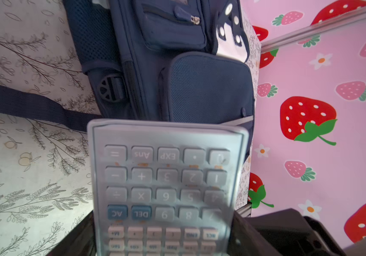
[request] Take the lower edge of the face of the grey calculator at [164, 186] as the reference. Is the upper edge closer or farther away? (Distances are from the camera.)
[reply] closer
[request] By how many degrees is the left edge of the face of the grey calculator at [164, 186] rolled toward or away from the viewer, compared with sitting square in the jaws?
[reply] toward by 2 deg
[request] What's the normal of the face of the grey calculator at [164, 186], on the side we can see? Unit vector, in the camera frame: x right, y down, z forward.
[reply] [0.18, 0.16, -0.97]
